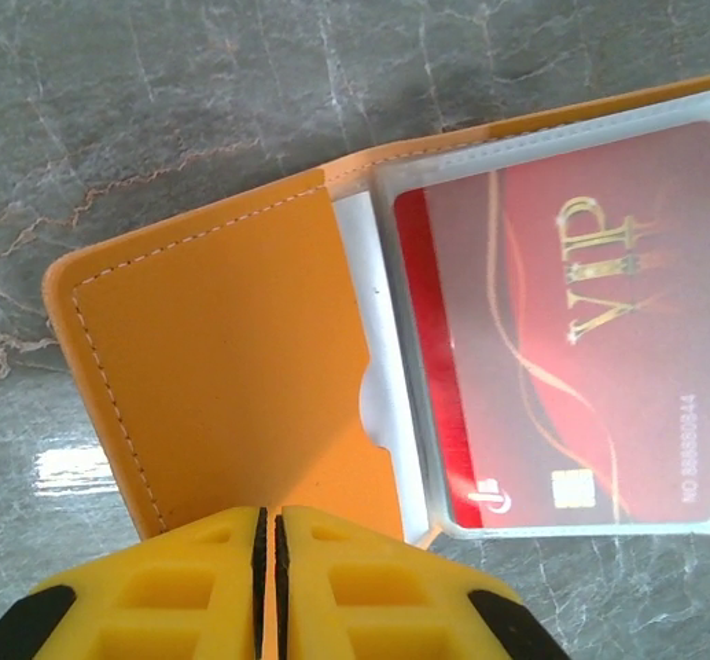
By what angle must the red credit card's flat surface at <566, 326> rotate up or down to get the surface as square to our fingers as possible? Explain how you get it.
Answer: Normal (right, down, forward): (-0.08, 0.37, -0.93)
Fingers: (-0.13, -0.43, 0.89)
Result: turn it down by 4 degrees
